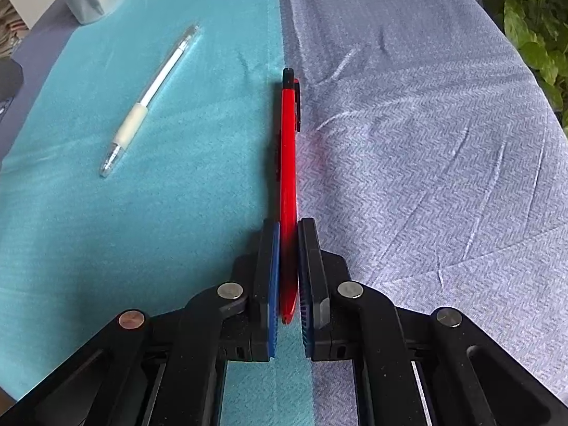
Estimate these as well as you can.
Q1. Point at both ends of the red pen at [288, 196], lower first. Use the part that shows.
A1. [288, 324] and [289, 68]

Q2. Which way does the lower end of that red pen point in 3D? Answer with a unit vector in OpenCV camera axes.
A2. (-0.01, 0.91, -0.42)

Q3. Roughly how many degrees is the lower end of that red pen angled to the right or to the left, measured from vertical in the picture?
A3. 0 deg

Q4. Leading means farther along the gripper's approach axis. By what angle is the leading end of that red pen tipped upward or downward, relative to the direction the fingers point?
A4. 38 deg up

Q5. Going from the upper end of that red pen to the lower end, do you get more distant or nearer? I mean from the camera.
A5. nearer

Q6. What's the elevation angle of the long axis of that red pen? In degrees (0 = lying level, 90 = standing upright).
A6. 2 deg

